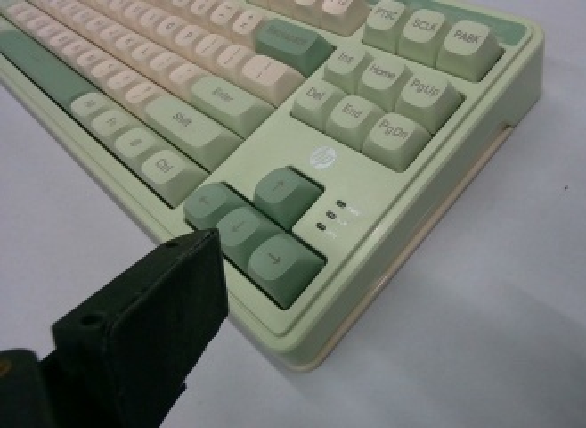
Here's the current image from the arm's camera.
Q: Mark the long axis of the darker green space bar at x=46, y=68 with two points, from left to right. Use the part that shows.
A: x=5, y=28 and x=81, y=102
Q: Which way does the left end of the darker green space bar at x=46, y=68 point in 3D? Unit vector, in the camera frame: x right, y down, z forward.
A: (-0.61, -0.49, 0.62)
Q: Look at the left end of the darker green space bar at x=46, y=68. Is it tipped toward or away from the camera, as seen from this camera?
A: away
